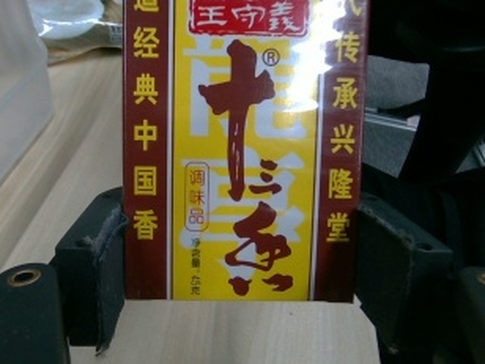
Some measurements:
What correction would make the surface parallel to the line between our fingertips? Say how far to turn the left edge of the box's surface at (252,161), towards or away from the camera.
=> 0°
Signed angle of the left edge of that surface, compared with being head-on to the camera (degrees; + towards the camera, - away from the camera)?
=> 8
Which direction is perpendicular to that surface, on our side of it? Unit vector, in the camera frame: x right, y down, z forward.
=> (0.11, 0.07, -0.99)
